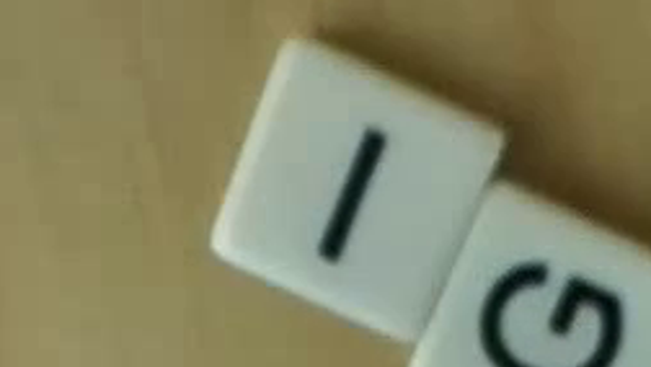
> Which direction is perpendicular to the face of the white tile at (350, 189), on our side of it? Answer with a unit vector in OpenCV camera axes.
x=-0.13, y=0.14, z=-0.98
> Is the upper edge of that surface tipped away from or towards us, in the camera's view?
towards
